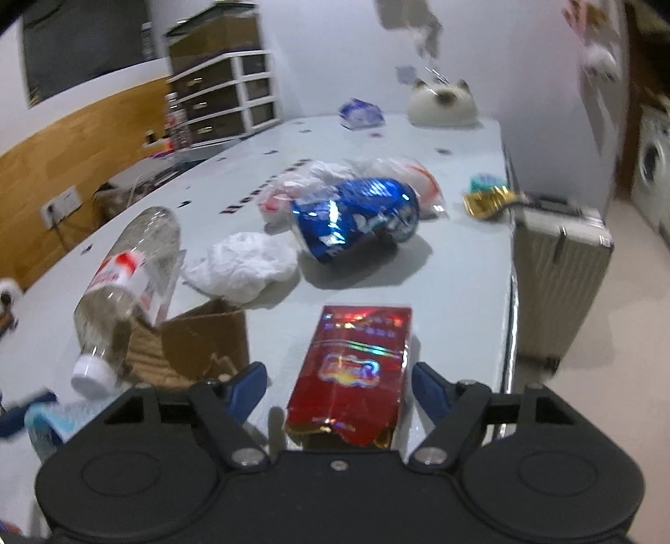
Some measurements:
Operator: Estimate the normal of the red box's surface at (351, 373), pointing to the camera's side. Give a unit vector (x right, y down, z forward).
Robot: (0.06, -0.75, -0.66)
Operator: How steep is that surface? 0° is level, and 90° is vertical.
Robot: 13°
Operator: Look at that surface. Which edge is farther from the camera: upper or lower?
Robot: Upper
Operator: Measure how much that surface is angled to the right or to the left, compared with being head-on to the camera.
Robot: Right by 7°
